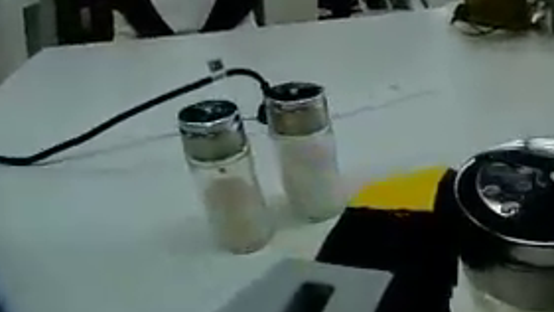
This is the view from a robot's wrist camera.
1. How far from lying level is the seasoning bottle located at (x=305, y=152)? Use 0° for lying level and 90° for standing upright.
88 degrees
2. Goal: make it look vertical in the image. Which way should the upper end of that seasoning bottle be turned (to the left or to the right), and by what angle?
turn it 11 degrees right
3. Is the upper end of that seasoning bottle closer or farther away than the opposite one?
closer
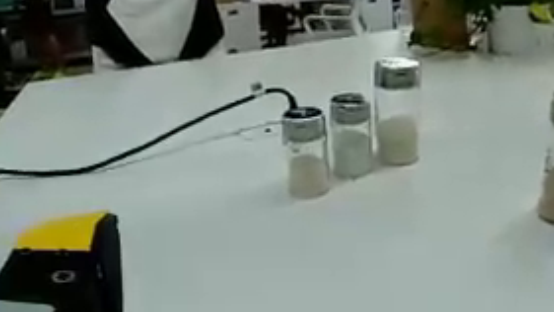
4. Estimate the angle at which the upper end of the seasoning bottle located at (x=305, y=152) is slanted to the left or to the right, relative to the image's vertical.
6 degrees left
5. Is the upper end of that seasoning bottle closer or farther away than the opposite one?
closer
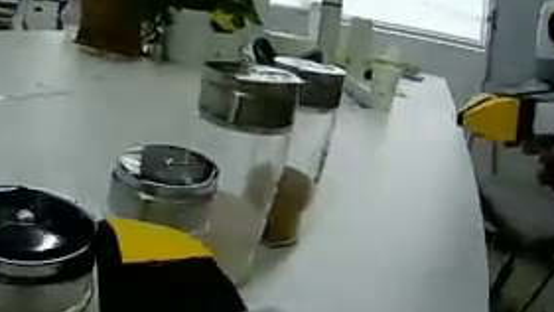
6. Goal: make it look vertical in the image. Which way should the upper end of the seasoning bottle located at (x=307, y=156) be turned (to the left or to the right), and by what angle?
turn it 17 degrees left
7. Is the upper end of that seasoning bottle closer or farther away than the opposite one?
closer
